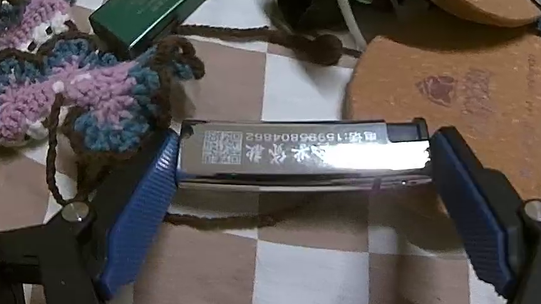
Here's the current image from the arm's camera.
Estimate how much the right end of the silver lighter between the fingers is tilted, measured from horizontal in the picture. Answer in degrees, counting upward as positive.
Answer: 0
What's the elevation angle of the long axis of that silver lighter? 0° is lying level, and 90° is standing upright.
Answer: 5°.
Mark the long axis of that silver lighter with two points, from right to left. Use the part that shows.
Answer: (430, 152) and (179, 152)
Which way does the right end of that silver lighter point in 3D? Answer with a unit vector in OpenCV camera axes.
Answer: [1.00, 0.01, -0.03]
